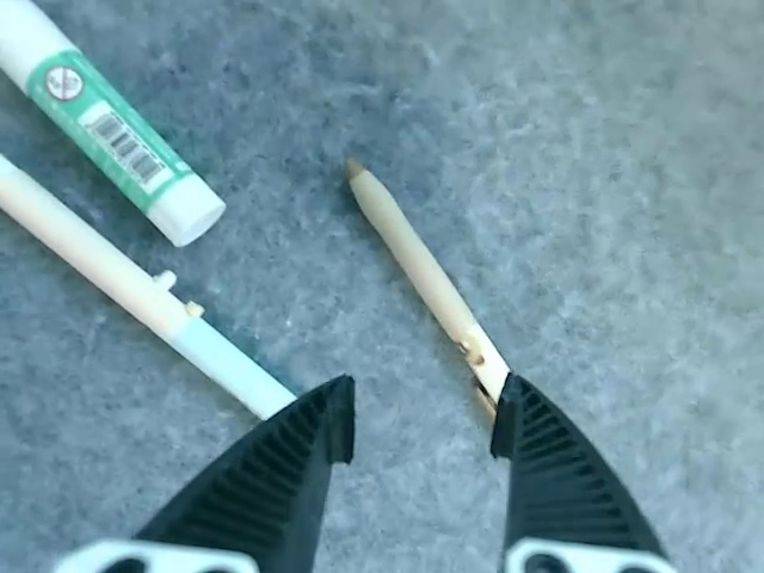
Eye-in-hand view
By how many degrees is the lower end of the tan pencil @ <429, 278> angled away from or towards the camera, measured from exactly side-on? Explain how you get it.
Ends: lower <511, 398>; upper <349, 160>
Axis, upper to lower (right, down, forward): (0.57, 0.82, 0.04)
Result: Away by 5°.

